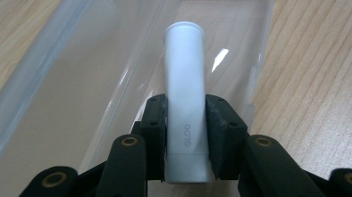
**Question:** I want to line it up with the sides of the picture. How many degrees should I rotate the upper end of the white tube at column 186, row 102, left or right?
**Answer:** Turn it 1° right

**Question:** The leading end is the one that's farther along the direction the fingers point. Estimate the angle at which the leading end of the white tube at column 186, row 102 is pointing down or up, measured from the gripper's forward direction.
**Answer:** 55° up

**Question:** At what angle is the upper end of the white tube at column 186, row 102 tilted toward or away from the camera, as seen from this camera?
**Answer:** 21° away

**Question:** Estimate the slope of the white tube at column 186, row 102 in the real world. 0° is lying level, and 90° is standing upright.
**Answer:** 6°

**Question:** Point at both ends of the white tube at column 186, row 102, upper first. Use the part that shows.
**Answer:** column 184, row 21 and column 188, row 183

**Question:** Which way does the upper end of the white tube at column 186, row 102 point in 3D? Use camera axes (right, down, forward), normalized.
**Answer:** (-0.01, -0.94, 0.33)

